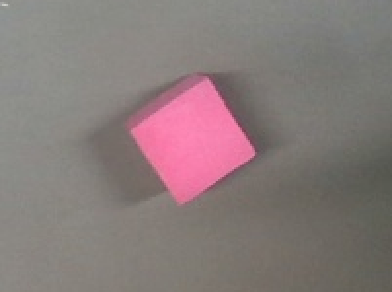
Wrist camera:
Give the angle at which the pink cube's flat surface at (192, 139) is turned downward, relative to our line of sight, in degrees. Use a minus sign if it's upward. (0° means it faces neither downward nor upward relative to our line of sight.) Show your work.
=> Normal (right, down, forward): [0.14, 0.13, -0.98]
Result: 7
